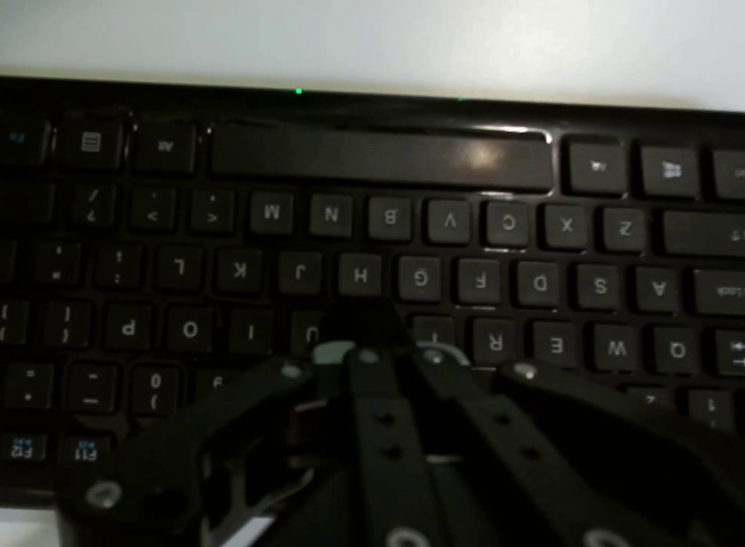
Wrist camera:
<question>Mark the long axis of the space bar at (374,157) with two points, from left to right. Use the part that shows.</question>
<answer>(212,146) and (555,168)</answer>
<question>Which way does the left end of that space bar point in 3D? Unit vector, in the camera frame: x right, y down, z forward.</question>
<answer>x=-0.98, y=-0.06, z=-0.20</answer>
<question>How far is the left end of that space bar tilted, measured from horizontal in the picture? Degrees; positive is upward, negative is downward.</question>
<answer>4</answer>
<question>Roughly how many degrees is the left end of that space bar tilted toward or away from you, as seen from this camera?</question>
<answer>12° toward me</answer>
